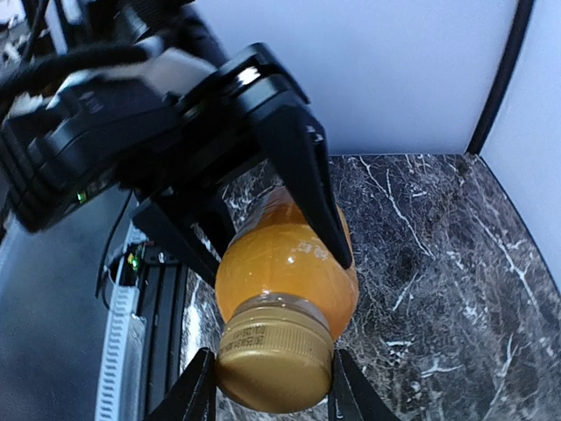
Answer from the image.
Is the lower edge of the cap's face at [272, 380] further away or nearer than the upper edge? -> Further away
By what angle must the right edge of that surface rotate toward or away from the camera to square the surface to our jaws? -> Turn it 5° away from the camera
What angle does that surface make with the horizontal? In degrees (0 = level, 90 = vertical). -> 56°
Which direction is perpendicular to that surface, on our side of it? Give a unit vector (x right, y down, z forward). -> (-0.07, 0.26, -0.96)
